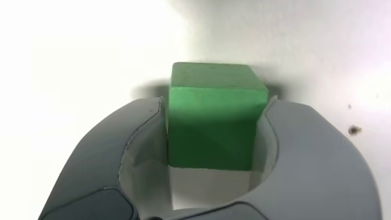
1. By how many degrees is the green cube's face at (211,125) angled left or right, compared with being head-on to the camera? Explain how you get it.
Normal (right, down, forward): x=0.00, y=0.29, z=-0.96
Result: Right by 3°.
